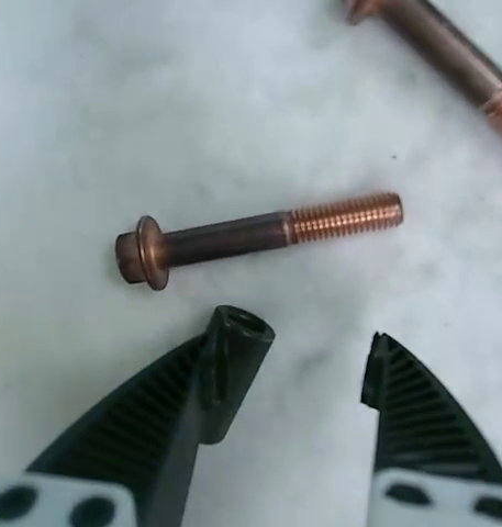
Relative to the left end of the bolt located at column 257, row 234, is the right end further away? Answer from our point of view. No
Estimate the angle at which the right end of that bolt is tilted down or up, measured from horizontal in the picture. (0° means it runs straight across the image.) 11° up
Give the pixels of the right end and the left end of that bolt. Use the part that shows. column 402, row 207 and column 117, row 261
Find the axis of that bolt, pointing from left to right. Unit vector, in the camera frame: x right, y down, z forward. (0.97, -0.17, -0.20)
